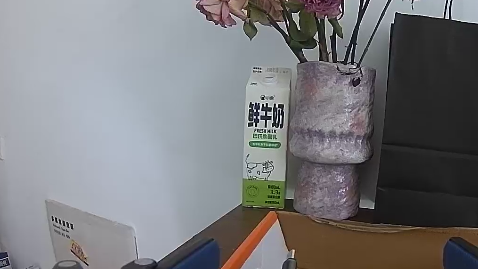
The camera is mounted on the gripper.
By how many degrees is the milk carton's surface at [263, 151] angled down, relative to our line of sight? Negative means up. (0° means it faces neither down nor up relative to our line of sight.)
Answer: 8
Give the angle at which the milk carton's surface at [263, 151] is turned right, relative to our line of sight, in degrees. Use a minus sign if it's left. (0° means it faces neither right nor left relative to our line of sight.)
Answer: -7
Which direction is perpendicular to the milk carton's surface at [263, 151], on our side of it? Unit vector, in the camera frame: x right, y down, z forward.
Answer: x=-0.19, y=0.09, z=-0.98
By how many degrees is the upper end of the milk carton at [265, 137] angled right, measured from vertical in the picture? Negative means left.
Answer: 3
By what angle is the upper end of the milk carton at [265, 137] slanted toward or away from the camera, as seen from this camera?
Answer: 6 degrees toward.
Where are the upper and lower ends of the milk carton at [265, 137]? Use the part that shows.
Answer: [270, 66] and [262, 207]
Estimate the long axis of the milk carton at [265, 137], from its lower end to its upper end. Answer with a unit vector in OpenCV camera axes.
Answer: x=0.05, y=-0.99, z=-0.09
